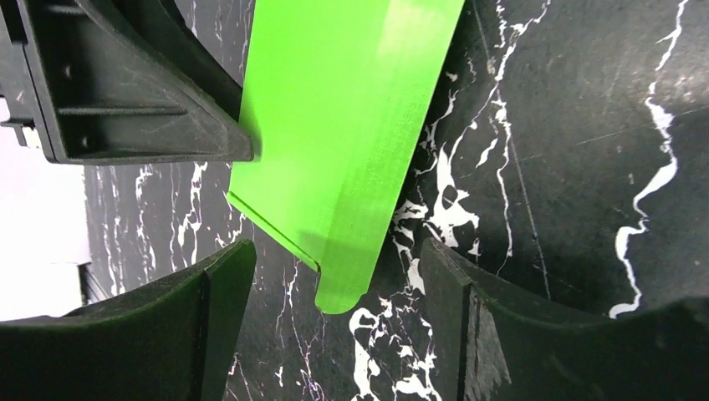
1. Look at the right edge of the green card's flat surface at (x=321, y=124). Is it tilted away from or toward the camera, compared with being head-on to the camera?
toward
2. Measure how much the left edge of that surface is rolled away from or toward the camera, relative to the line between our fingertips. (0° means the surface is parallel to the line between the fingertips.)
43° away
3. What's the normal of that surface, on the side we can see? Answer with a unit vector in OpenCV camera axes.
[-0.67, 0.11, -0.73]
